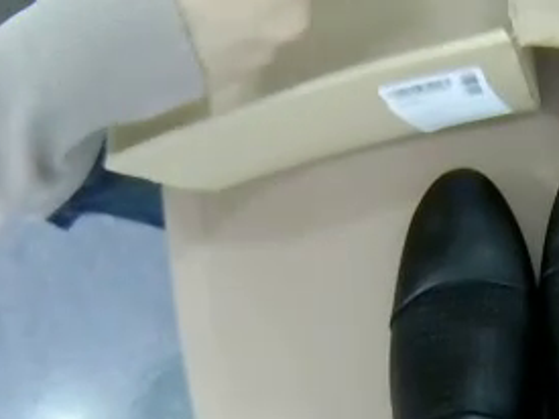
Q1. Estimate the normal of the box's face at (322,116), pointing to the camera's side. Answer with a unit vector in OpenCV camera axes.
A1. (0.13, 0.97, -0.23)

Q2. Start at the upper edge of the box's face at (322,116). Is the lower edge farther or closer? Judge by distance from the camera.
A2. farther

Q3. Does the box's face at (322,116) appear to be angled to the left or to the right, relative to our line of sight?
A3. right

